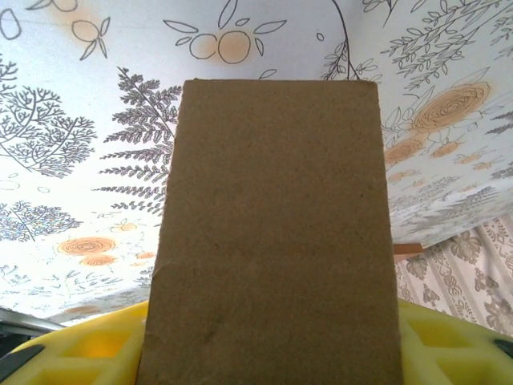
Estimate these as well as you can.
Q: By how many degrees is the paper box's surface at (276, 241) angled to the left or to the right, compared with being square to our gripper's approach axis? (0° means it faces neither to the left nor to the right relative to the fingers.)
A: 1 deg left
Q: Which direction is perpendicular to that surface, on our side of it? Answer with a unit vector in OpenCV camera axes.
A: [-0.03, -0.25, -0.97]
